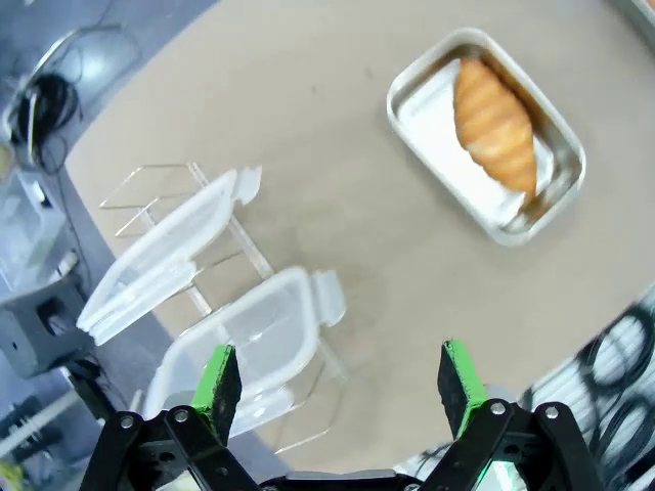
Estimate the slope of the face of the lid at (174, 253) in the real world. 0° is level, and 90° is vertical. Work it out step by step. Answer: Normal (right, down, forward): [-0.55, -0.70, -0.46]
Up: [-0.13, 0.16, -0.98]
Result: 66°.
